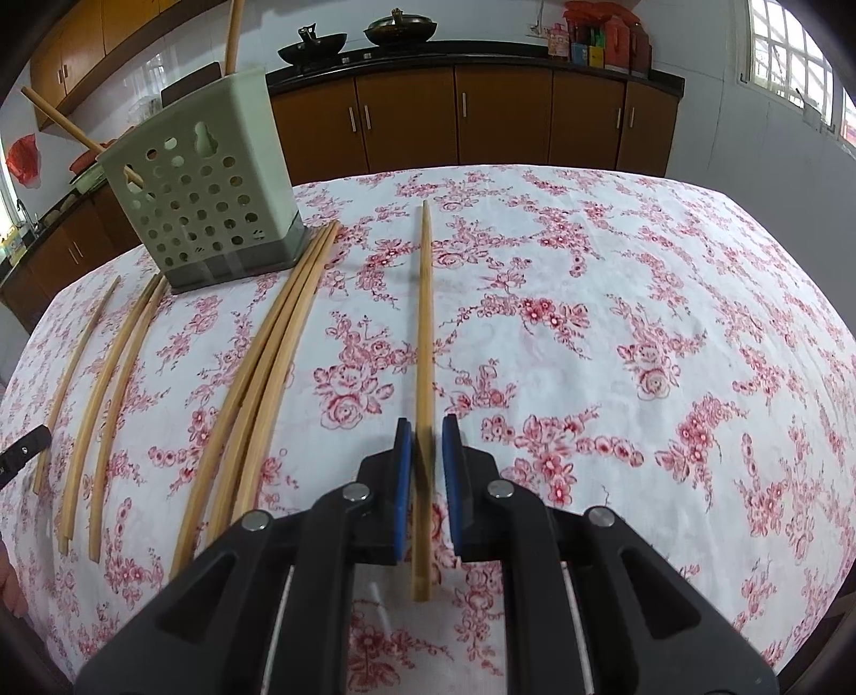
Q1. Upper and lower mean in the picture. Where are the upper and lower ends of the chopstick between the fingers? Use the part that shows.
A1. (427, 200) and (422, 601)

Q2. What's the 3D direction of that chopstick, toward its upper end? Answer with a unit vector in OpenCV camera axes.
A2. [0.01, -0.77, 0.63]

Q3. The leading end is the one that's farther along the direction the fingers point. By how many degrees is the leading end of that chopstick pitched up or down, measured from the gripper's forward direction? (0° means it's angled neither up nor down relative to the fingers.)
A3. up by 36 deg

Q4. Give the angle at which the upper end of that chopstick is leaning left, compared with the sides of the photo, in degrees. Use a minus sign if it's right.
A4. -1

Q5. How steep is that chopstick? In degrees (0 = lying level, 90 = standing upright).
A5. 0 deg

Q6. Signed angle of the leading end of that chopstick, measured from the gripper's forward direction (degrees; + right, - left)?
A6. 1

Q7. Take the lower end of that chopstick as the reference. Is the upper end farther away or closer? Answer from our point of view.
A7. farther away

